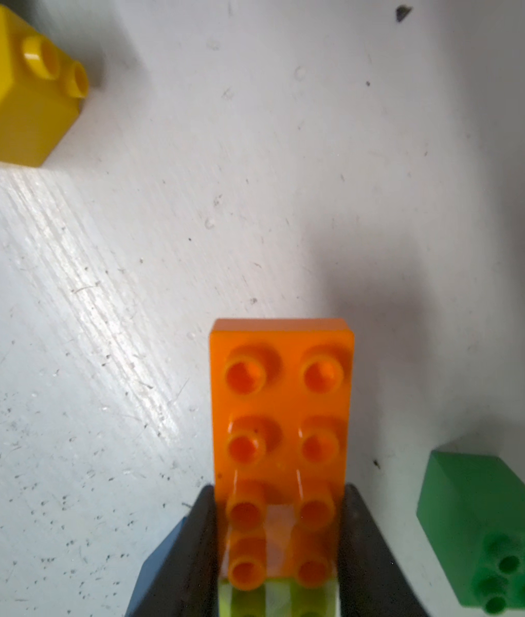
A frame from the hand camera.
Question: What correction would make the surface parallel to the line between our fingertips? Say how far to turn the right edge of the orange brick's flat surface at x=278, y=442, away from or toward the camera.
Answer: Turn it 4° toward the camera

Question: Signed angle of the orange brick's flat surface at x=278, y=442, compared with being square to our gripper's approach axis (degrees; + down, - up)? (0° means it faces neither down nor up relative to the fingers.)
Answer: -17

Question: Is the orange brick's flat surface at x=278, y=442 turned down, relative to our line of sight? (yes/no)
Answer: Yes

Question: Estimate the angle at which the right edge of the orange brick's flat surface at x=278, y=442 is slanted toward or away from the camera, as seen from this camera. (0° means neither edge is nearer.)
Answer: 5° away

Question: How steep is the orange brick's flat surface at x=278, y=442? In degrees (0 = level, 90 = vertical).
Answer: 7°

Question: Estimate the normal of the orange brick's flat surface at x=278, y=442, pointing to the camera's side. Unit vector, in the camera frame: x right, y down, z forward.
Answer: (0.02, 0.18, -0.98)

